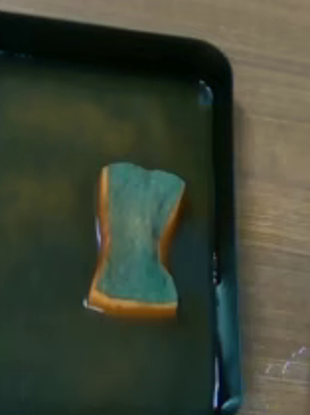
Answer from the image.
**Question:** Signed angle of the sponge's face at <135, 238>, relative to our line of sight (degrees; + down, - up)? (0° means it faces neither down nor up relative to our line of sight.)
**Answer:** -21

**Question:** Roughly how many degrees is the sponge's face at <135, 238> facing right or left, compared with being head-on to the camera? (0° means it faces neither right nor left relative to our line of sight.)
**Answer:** Right by 8 degrees.

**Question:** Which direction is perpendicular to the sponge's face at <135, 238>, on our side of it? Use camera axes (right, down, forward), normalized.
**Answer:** x=0.15, y=-0.40, z=-0.91

